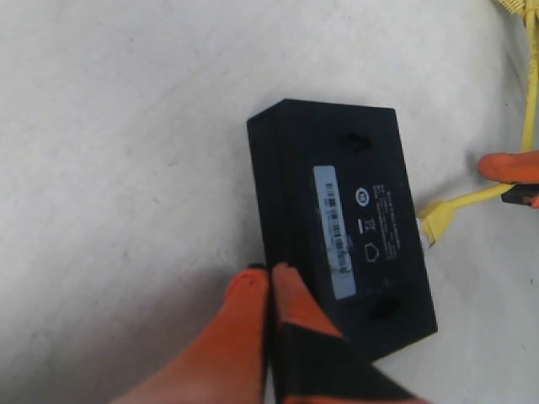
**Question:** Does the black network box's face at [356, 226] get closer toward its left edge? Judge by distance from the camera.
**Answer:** Yes.

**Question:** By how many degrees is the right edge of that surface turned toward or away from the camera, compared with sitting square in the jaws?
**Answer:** Away by 35°.

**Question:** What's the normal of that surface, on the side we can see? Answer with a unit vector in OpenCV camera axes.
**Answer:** x=0.58, y=-0.13, z=-0.80

